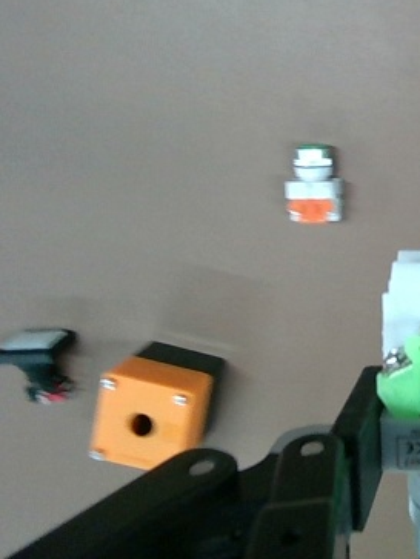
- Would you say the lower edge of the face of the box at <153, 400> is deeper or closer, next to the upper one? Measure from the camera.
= Deeper
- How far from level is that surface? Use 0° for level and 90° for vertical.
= 0 degrees
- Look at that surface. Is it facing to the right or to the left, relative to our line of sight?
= To the left
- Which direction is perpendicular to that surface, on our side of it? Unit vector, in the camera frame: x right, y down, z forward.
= x=-0.41, y=0.29, z=-0.86
